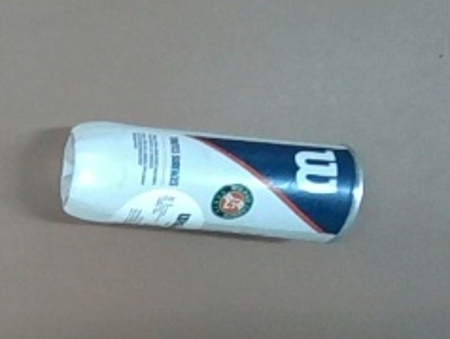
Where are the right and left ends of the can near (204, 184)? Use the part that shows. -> (360, 202) and (62, 168)
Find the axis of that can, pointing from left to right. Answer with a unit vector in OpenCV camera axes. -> [0.94, 0.13, 0.32]
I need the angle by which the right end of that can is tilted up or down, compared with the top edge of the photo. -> 7° down
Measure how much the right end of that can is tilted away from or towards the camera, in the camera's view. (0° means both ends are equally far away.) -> 18° away from the camera
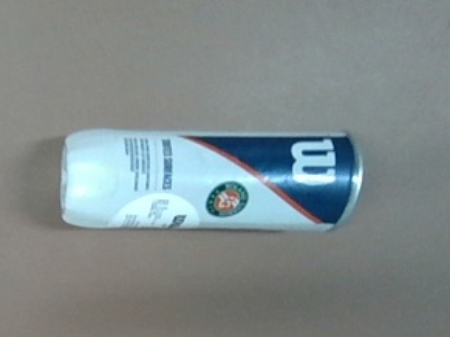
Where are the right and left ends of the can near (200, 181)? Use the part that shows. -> (361, 183) and (61, 180)
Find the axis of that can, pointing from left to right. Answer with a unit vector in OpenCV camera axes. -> [0.95, 0.05, 0.30]
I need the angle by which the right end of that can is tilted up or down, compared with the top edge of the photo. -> 1° down
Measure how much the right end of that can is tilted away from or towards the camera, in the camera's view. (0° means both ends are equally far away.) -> 16° away from the camera
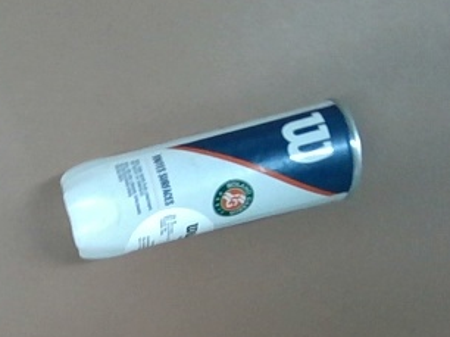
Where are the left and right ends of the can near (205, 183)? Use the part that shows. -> (70, 224) and (359, 137)
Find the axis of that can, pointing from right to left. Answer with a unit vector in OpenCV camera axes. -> [-0.94, 0.26, -0.23]
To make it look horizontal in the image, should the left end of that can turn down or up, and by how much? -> turn it 17° up
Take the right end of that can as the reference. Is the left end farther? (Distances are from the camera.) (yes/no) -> no
